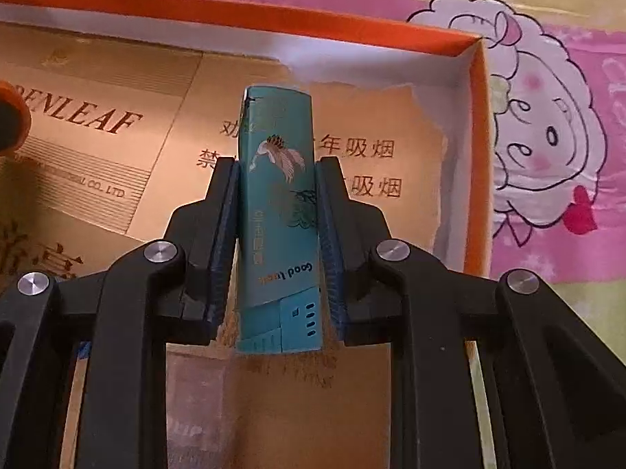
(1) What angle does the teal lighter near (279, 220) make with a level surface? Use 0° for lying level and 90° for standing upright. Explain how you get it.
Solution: Ends: upper (273, 85); lower (285, 354)
Axis, lower to upper (right, down, forward): (-0.07, -0.98, 0.19)
Up: (-0.01, -0.24, -0.97)
Result: 2 degrees
